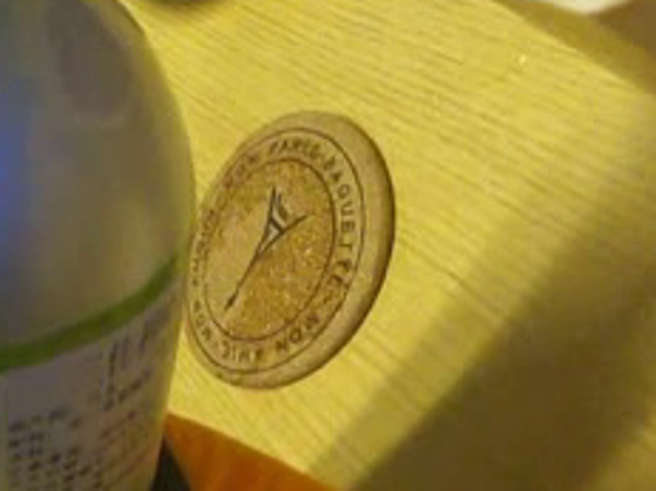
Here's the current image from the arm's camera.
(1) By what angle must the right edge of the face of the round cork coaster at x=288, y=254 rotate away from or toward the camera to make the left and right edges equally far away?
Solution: Turn it away from the camera by 46°.
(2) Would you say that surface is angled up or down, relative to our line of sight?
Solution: Up.
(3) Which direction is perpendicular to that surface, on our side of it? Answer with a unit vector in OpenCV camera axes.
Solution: (-0.68, -0.18, -0.71)
